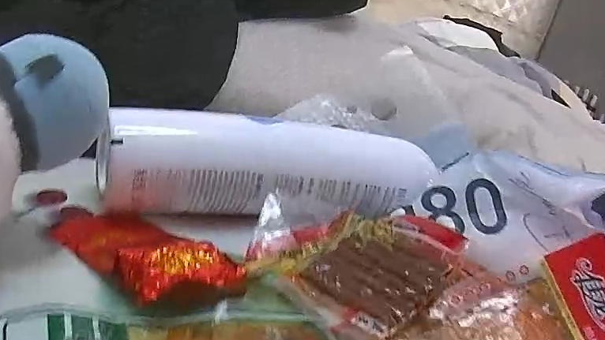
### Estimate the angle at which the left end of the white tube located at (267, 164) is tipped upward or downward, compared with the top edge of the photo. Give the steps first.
Ends: left (96, 161); right (436, 182)
Result: 3 degrees up

